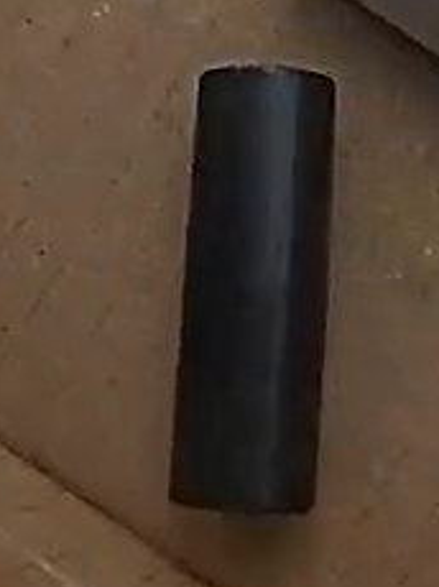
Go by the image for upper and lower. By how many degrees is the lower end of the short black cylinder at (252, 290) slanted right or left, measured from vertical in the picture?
left by 2 degrees

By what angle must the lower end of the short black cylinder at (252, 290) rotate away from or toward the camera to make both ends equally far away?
turn it away from the camera by 5 degrees

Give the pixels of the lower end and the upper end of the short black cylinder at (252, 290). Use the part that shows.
(245, 515) and (259, 64)

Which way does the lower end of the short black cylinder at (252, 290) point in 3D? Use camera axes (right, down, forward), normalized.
(-0.04, 1.00, -0.08)

